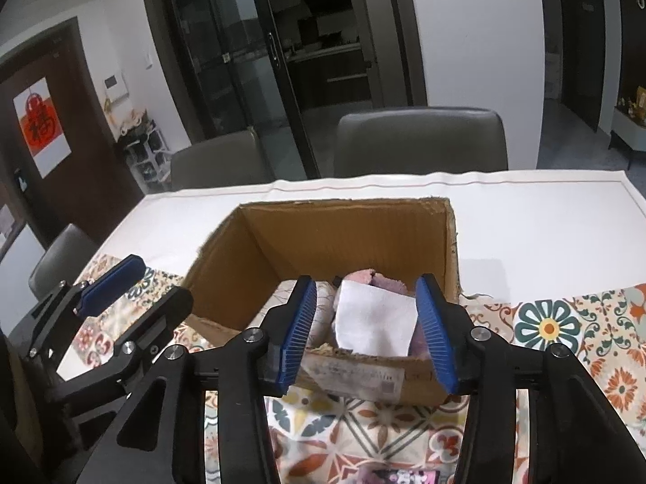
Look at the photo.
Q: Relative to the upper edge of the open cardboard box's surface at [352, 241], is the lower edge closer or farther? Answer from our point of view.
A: farther
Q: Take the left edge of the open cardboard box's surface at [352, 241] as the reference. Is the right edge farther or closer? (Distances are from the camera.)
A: closer
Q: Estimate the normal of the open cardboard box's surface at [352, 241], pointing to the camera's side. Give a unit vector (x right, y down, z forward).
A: [-0.30, 0.70, -0.65]
